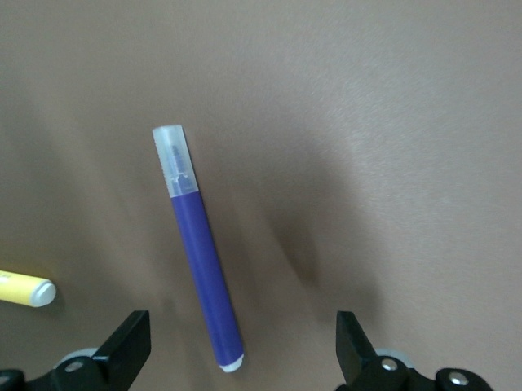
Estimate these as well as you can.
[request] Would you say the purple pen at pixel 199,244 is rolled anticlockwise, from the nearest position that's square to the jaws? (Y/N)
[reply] Y
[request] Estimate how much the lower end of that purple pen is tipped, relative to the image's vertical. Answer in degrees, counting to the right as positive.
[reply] 16
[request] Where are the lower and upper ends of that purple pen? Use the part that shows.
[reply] 234,370 and 166,126
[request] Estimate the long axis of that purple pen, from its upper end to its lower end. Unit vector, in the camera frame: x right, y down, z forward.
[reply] x=0.25, y=0.97, z=0.05
